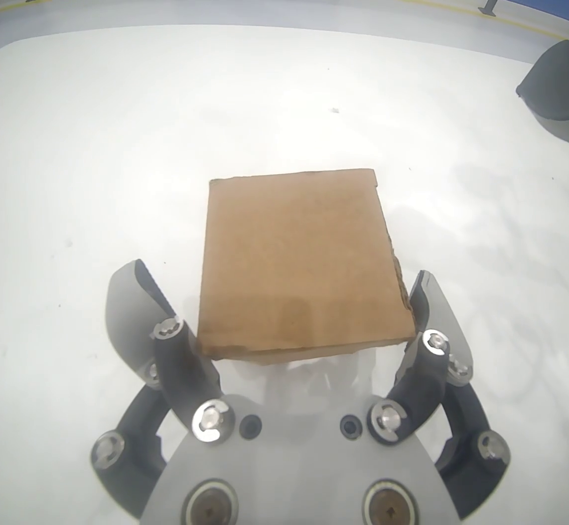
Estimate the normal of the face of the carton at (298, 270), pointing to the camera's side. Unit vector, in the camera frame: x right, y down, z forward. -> [-0.06, -0.38, -0.92]
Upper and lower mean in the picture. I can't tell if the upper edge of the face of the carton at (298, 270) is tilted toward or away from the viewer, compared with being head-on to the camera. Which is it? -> Away.
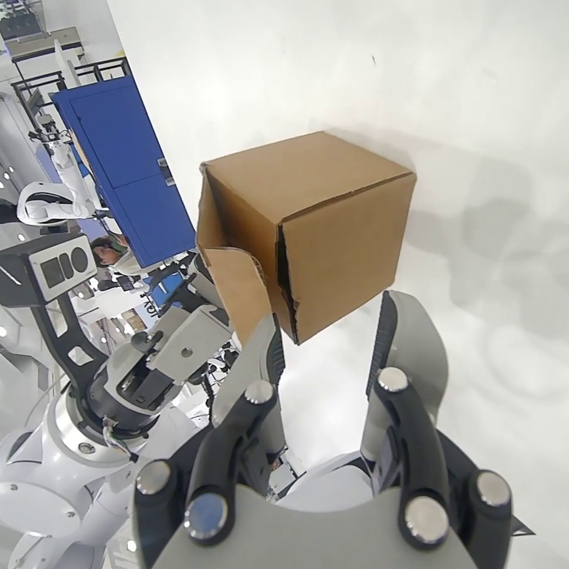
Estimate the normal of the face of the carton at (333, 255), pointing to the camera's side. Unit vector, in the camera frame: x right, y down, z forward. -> [0.61, 0.44, -0.67]
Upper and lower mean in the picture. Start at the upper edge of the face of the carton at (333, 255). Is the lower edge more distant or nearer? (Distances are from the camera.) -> More distant.
